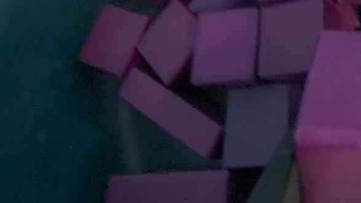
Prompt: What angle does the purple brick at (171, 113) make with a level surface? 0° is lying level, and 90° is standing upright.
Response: 2°

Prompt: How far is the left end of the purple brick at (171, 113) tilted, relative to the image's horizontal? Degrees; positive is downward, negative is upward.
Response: -36

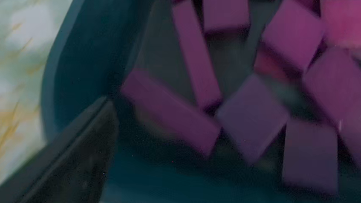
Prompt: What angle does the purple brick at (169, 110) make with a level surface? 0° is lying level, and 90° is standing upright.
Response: 2°

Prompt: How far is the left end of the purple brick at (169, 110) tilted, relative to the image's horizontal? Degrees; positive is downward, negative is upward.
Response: -37

